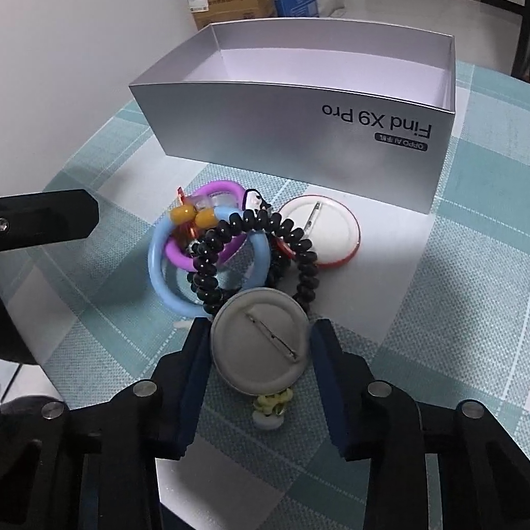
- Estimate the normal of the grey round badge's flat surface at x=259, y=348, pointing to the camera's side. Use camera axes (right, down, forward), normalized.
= [0.03, -0.25, -0.97]
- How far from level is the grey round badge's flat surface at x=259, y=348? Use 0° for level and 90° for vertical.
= 20 degrees
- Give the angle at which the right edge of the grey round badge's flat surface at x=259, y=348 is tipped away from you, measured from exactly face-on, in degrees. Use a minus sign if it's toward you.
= 1
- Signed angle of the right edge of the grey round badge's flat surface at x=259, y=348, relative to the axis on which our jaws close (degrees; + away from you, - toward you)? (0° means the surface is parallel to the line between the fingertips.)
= 1
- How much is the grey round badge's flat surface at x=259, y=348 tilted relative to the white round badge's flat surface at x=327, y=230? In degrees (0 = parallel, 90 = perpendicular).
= 18 degrees
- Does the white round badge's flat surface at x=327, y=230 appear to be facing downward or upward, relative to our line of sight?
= up
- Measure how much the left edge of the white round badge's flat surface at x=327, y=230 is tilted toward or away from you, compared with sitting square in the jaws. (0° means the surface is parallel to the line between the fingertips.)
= away by 11 degrees
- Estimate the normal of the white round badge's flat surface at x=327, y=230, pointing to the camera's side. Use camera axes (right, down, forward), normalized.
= [-0.18, -0.47, -0.87]
